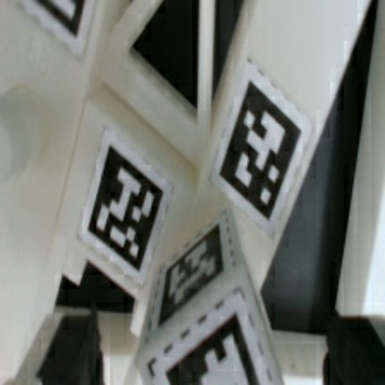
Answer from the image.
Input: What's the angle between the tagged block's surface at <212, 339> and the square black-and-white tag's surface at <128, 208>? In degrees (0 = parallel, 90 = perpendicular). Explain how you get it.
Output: Normal (right, down, forward): x=-0.02, y=0.25, z=-0.97
Other normal: x=0.00, y=0.32, z=-0.95
Result: 4 deg
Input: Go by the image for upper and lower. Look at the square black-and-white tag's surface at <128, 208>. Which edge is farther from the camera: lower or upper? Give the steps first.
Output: Normal (right, down, forward): x=0.00, y=0.32, z=-0.95
Result: lower
